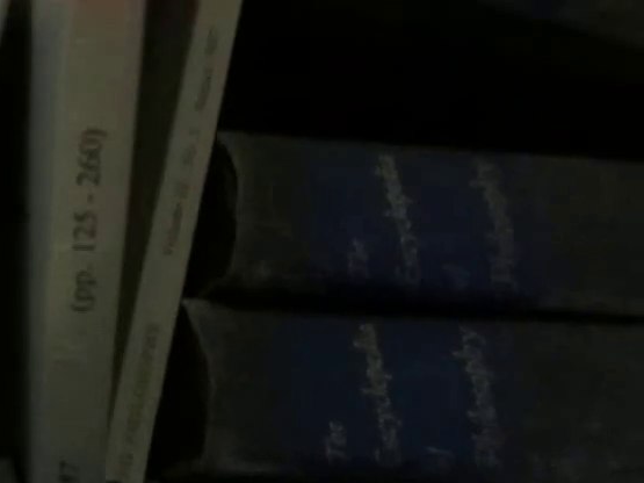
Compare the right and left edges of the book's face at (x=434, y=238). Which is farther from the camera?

The right edge.

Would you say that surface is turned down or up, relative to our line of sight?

Up.

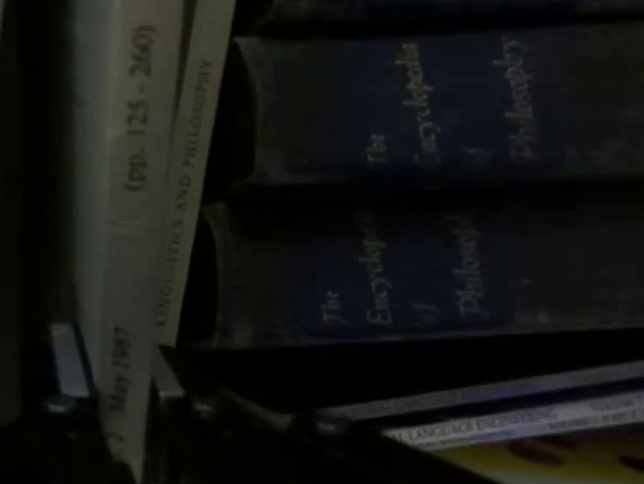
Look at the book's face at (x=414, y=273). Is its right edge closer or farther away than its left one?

Farther away.

